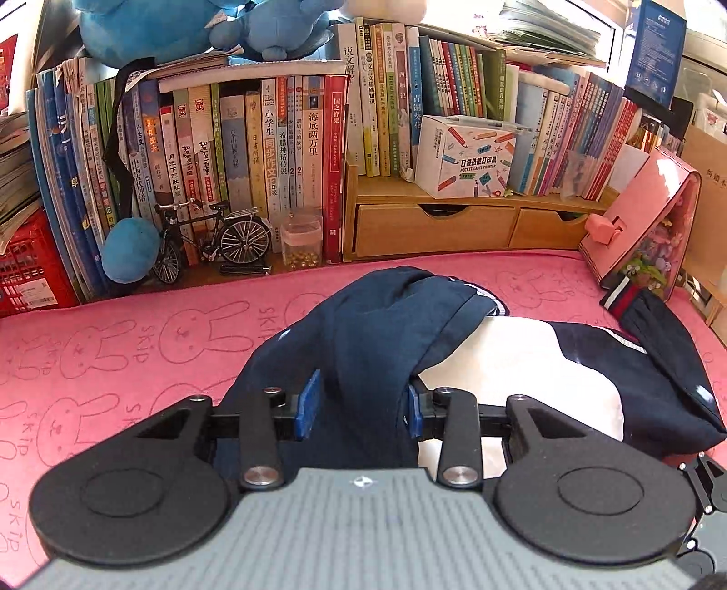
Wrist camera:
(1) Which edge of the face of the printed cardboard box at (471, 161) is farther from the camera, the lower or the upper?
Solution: The lower edge
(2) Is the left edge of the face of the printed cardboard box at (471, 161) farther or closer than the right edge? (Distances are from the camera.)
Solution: Closer
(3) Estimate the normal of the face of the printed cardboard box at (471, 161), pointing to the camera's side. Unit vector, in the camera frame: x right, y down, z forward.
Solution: [0.35, 0.59, -0.72]
